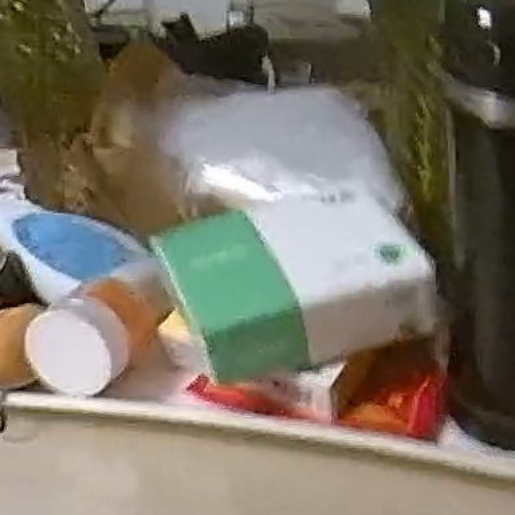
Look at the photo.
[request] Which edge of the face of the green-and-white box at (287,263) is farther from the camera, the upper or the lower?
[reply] Upper.
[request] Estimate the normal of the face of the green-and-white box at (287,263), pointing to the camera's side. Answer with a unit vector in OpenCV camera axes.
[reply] [-0.15, -0.74, -0.66]
